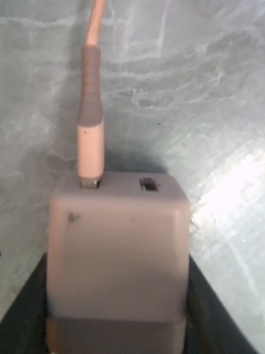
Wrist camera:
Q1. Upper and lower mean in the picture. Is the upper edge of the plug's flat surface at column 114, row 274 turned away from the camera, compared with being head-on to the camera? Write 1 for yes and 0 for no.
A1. 0

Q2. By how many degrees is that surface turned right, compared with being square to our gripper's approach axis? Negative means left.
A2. -2

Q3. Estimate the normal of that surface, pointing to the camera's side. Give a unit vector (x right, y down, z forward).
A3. (0.04, 0.25, -0.97)

